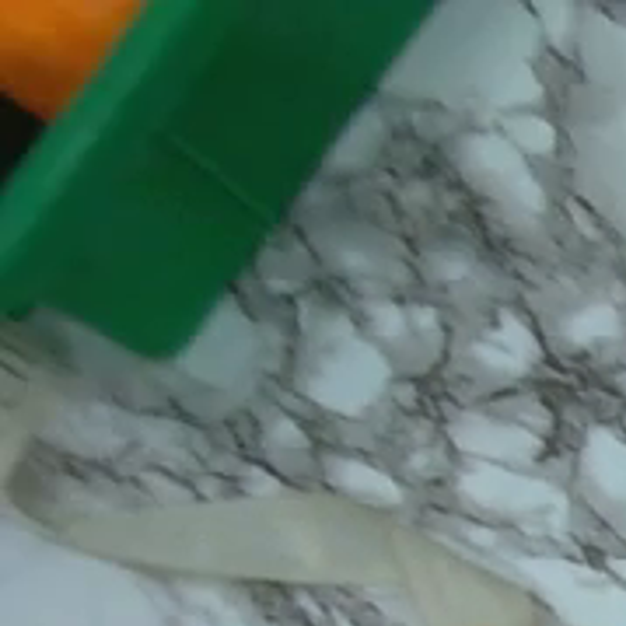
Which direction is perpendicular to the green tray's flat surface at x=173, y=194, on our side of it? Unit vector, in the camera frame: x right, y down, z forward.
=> (0.67, 0.46, -0.59)
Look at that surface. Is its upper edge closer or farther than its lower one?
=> Closer.
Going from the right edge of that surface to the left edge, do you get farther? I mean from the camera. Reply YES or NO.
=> NO
